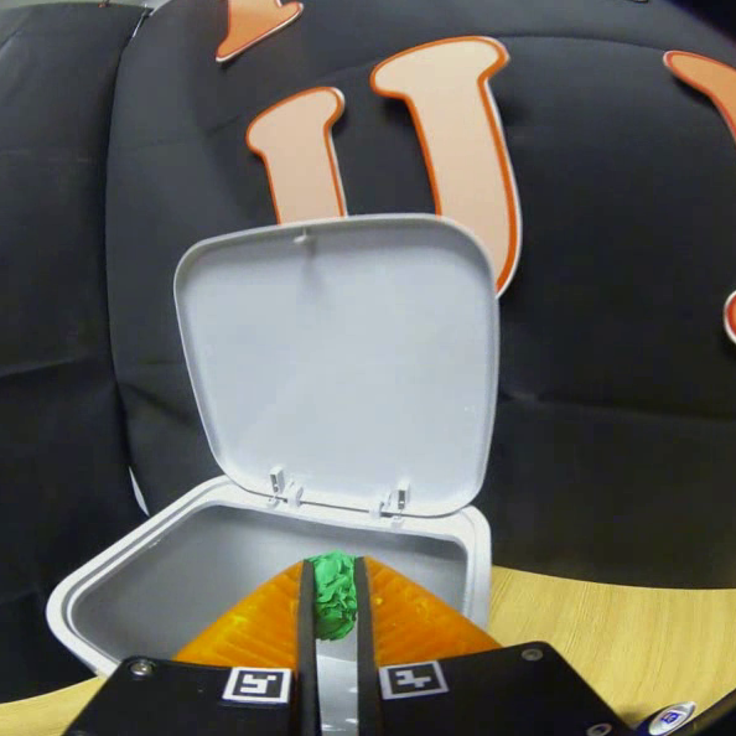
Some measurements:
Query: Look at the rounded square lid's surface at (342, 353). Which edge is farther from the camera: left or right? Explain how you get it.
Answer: Normal (right, down, forward): (-0.28, 0.30, -0.91)
Result: left
